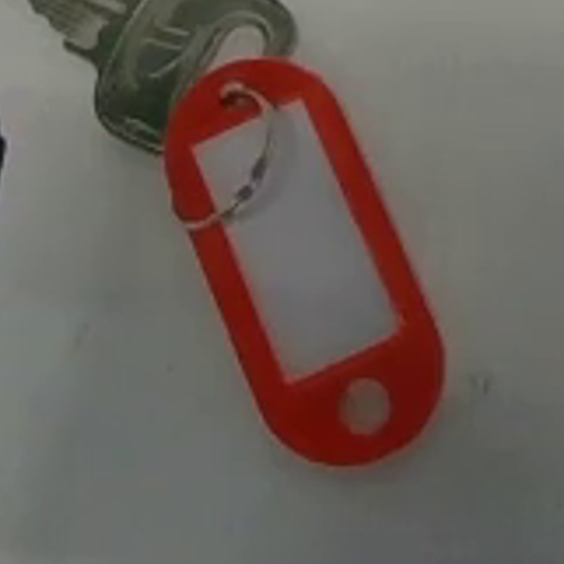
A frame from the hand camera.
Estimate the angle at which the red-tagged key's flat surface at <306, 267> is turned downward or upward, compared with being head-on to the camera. Up by 5°
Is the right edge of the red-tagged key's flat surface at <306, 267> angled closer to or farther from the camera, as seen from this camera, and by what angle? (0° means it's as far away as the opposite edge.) Closer by 9°
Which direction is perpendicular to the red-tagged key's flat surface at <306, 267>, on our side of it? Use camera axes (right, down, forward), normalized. x=-0.18, y=-0.08, z=-0.98
